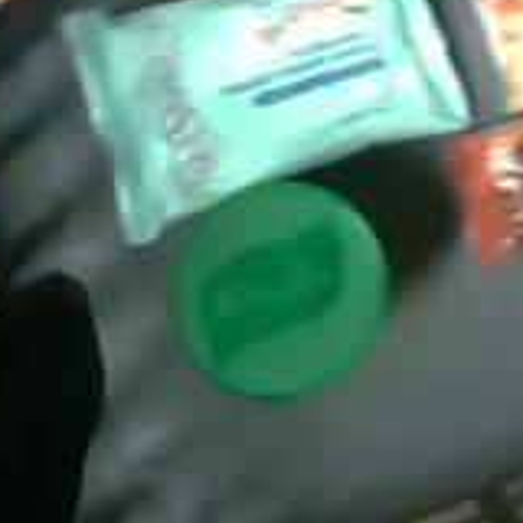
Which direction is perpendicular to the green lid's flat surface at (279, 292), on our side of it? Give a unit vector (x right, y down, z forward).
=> [0.00, 0.02, -1.00]
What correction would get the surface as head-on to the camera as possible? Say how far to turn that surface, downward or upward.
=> turn it up by 3 degrees
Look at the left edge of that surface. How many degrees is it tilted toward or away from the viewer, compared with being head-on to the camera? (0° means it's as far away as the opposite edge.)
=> toward by 1 degree
